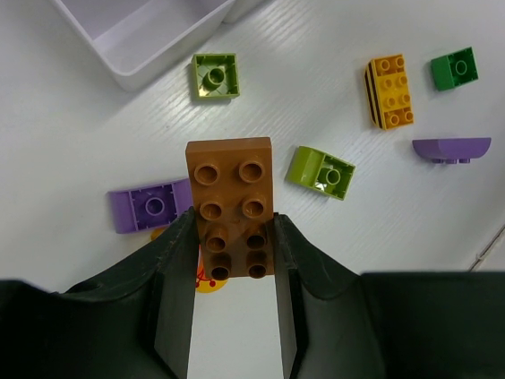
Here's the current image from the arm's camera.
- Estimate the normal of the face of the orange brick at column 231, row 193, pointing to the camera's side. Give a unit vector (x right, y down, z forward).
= (0.01, 0.43, -0.90)
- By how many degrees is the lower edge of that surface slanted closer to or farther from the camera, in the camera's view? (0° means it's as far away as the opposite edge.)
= farther by 26 deg
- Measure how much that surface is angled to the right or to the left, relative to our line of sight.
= left by 3 deg
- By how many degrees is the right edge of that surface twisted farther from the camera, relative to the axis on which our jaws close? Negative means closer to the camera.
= 0
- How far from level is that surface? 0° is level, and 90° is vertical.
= 25 deg
